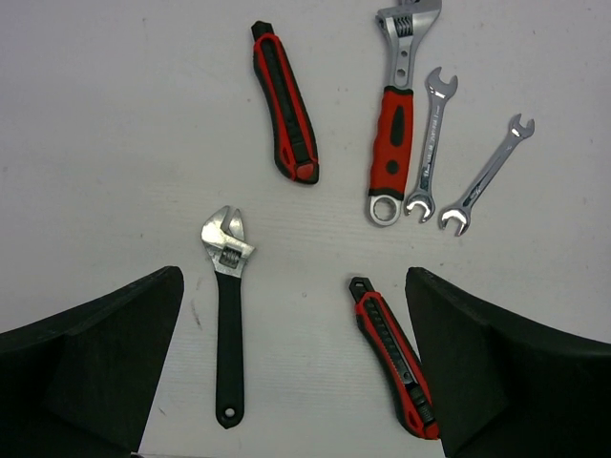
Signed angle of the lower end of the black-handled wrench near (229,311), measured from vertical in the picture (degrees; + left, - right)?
-1
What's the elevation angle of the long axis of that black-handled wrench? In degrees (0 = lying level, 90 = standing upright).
2°
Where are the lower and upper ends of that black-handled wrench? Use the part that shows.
(232,427) and (226,206)
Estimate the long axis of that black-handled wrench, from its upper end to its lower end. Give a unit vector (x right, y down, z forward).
x=0.03, y=1.00, z=-0.07
